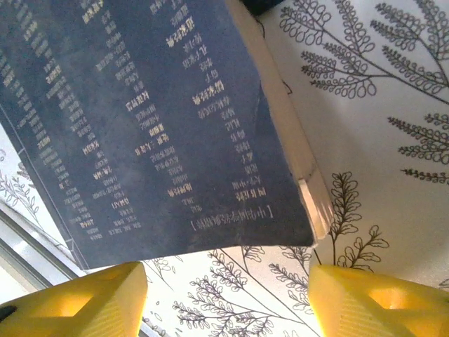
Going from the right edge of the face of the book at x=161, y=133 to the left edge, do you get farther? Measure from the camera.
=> yes
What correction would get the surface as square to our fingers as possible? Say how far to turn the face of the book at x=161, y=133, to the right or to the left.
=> turn it right by 28 deg
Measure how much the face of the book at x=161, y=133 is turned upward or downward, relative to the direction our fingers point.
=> up by 5 deg
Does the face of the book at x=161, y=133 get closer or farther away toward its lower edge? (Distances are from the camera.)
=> farther away
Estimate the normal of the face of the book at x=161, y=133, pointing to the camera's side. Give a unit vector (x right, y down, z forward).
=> x=-0.47, y=0.32, z=-0.82
